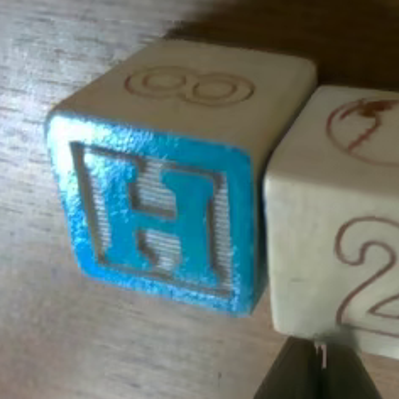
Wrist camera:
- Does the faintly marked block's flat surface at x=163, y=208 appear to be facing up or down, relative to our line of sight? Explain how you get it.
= Normal (right, down, forward): (-0.43, 0.52, -0.74)
Result: Down.
